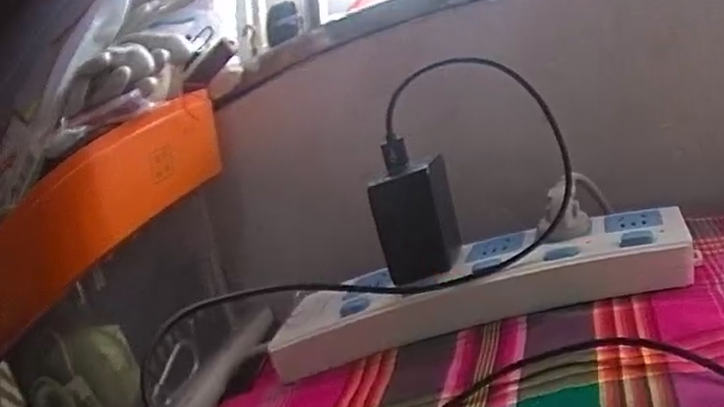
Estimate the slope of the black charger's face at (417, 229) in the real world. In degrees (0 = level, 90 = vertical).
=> 89 degrees.
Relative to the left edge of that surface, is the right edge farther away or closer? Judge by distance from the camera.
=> Closer.
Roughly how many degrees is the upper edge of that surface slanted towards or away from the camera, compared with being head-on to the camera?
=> 16 degrees towards the camera.
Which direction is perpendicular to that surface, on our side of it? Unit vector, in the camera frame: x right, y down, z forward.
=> [-0.27, 0.23, -0.93]
